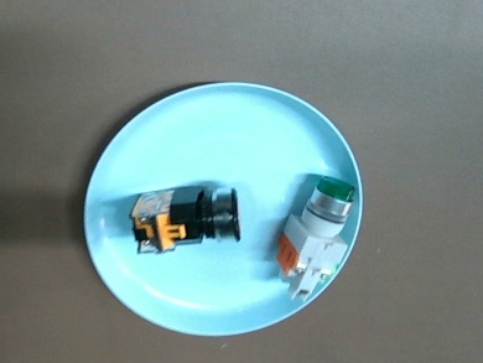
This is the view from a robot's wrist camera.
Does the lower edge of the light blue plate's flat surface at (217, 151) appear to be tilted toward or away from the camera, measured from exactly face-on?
Away from the camera.

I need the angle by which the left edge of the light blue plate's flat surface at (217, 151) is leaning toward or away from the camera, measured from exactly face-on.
9 degrees toward the camera.

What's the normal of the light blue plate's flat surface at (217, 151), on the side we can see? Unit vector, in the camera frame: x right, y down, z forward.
[0.20, 0.37, -0.91]

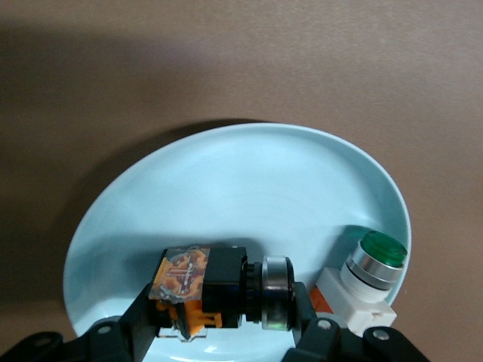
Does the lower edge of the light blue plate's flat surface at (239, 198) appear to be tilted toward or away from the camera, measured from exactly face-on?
Away from the camera.

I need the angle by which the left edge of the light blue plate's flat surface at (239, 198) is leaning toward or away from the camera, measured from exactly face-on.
12 degrees toward the camera.

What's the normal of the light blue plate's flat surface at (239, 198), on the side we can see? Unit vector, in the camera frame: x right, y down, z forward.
[0.18, 0.42, -0.89]

